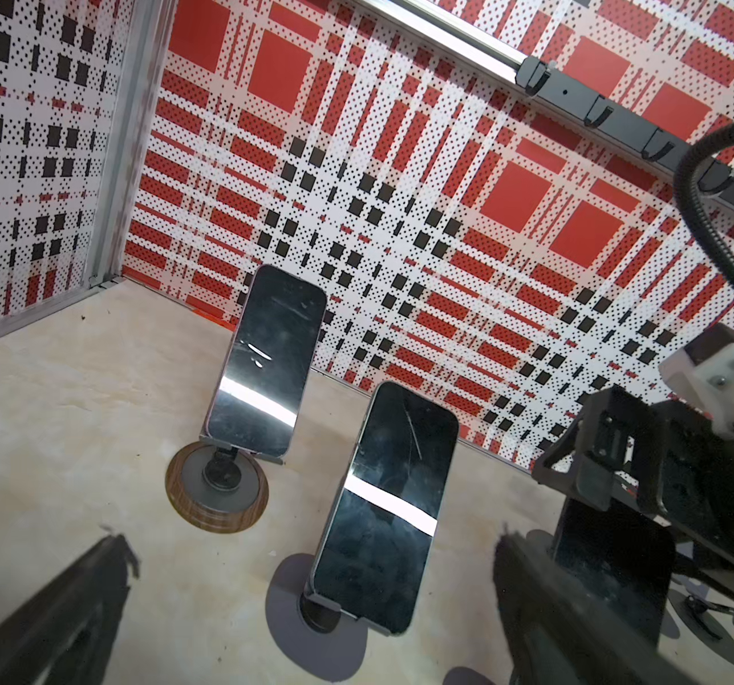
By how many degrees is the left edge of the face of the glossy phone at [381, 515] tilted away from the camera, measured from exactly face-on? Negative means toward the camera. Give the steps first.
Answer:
Normal (right, down, forward): [0.31, -0.32, -0.89]
Result: -20
